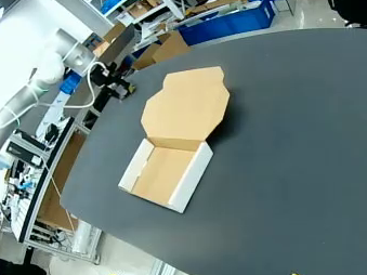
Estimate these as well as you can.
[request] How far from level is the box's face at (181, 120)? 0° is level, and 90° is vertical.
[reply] 16°
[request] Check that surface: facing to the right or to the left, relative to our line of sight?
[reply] left
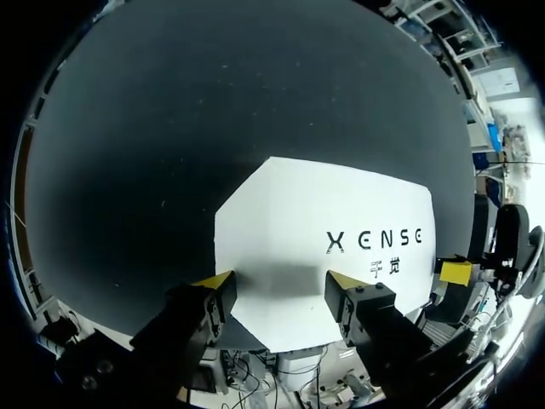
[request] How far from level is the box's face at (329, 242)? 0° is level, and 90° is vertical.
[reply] 10°
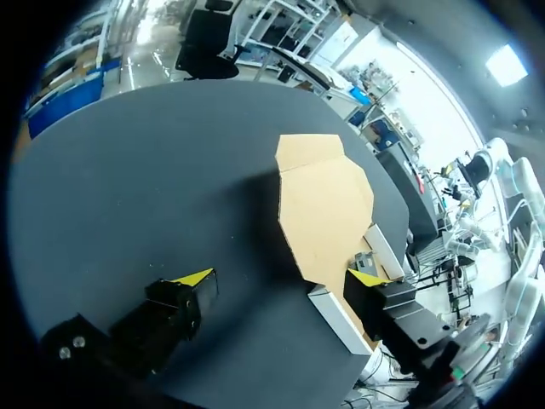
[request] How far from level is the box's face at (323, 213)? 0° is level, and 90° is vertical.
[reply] 16°
